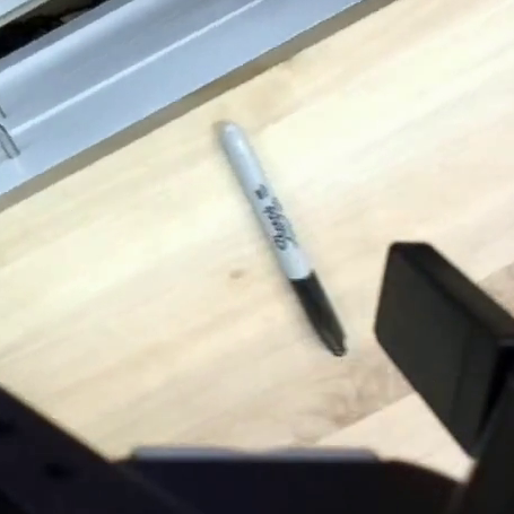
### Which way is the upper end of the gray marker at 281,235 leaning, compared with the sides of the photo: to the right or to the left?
Left

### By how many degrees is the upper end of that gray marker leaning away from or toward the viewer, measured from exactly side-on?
Toward by 25 degrees

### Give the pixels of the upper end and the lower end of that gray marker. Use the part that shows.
224,122 and 341,355

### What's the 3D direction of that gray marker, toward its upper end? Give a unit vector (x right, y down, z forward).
(-0.39, -0.81, -0.43)

